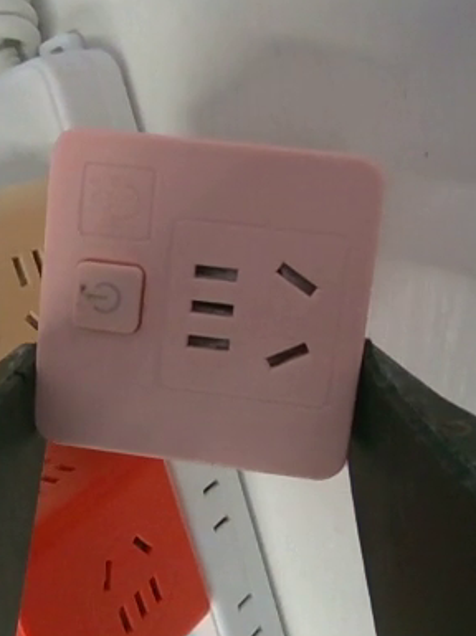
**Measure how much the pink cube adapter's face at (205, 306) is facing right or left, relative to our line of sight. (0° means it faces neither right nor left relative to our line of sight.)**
5 degrees left

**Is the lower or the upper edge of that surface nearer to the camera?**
upper

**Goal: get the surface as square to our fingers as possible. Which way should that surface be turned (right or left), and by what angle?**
turn it 7 degrees right

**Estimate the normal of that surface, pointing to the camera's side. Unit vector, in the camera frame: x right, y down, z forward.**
(-0.05, 0.19, -0.98)

